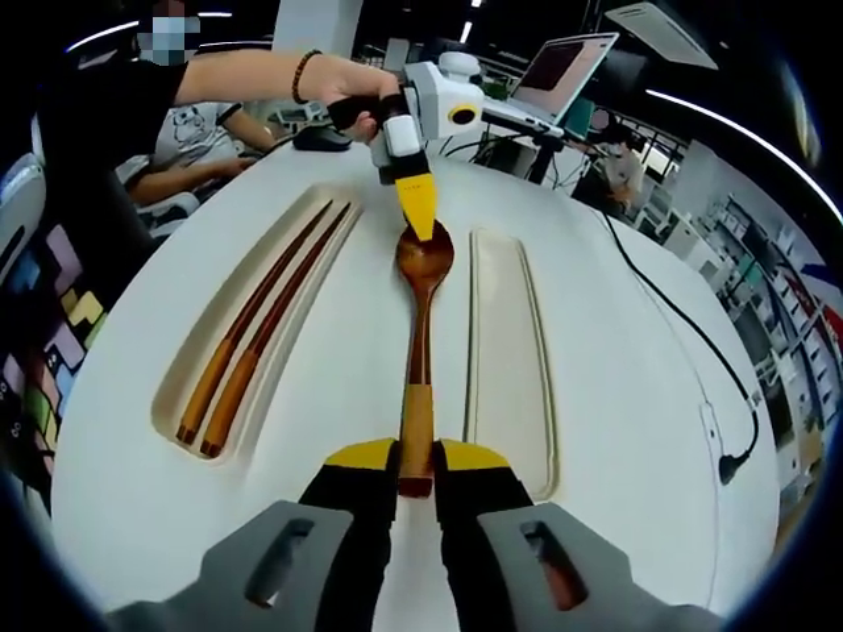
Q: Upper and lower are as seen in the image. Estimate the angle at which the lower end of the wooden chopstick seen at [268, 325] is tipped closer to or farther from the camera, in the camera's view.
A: 39 degrees closer
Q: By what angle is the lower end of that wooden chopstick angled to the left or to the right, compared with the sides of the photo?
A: 30 degrees left
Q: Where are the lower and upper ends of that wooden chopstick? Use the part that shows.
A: [207, 456] and [350, 205]
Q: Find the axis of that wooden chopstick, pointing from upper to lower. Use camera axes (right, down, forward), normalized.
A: x=-0.12, y=0.72, z=-0.68
